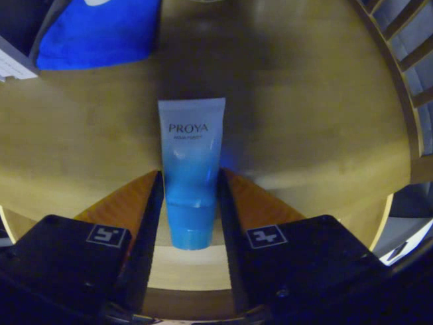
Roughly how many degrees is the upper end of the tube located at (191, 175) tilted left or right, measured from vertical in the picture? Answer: 0°.
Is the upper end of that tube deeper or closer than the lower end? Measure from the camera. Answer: Closer.
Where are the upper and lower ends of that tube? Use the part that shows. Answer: (191, 97) and (192, 249)
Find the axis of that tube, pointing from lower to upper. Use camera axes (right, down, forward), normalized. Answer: x=0.01, y=-0.96, z=-0.30
